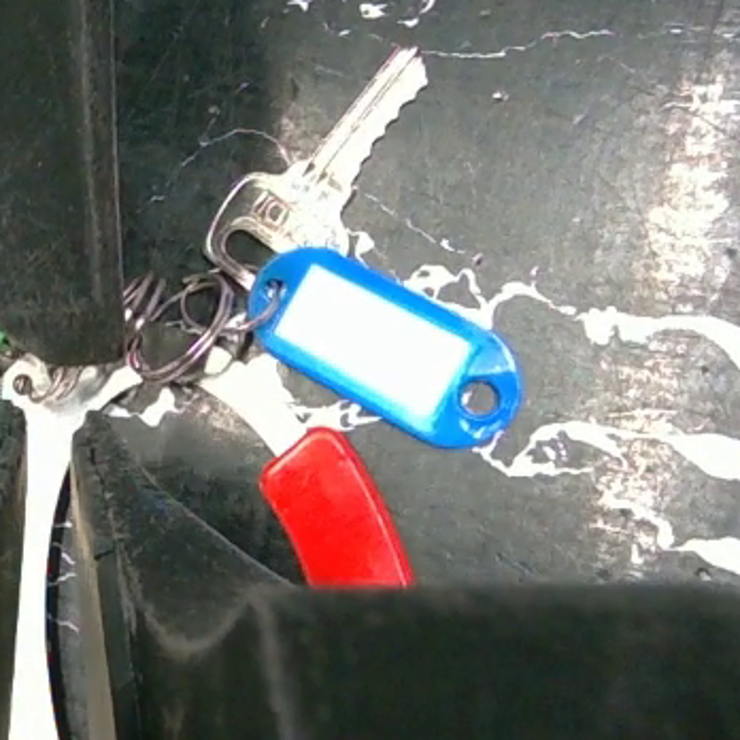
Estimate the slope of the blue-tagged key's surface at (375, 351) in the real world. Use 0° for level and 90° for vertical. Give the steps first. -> Normal (right, down, forward): [0.02, -0.08, -1.00]
Up: [-0.02, -0.06, -1.00]
Result: 2°.
